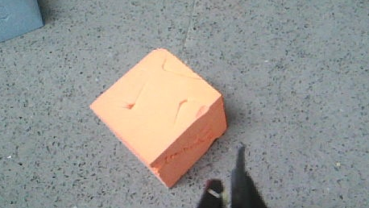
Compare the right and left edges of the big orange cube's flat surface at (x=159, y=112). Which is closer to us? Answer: Right.
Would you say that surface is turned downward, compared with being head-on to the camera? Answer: No.
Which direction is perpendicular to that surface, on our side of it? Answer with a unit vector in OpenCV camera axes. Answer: x=-0.15, y=-0.44, z=-0.88
